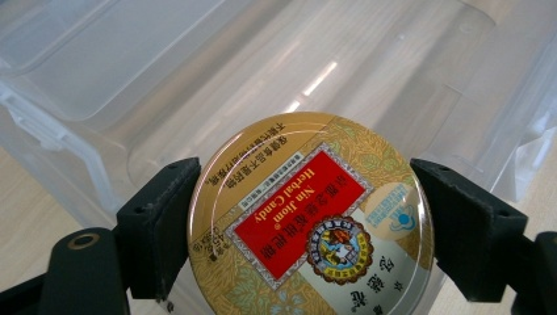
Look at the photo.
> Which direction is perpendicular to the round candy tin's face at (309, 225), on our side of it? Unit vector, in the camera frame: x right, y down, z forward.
x=0.01, y=-0.31, z=-0.95
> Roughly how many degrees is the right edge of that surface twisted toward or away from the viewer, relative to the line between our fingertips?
1 deg away
